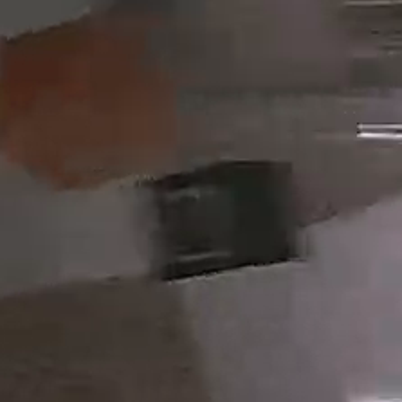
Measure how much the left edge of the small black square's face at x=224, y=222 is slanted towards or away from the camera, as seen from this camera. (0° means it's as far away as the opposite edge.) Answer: 4 degrees towards the camera
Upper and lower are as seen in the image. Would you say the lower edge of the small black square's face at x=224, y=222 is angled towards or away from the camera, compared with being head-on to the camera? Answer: away from the camera
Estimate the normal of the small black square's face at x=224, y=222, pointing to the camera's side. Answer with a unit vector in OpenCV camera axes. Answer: (0.05, 0.15, -0.99)
